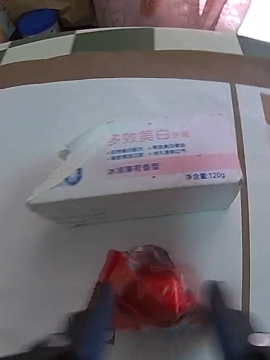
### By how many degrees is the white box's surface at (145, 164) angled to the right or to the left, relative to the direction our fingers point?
left by 2°

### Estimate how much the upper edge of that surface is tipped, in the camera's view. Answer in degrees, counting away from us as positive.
28

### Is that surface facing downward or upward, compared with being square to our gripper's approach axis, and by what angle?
up by 33°

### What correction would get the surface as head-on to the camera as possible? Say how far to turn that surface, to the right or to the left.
turn it right by 4°

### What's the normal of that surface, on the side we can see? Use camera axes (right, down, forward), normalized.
(-0.09, -0.42, -0.90)

